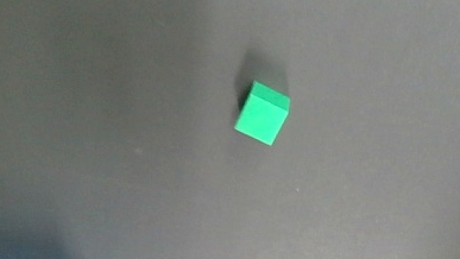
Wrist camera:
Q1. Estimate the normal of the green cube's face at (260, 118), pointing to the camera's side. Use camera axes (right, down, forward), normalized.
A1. x=-0.13, y=0.38, z=-0.91

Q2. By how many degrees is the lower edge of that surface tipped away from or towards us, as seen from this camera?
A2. away by 21°

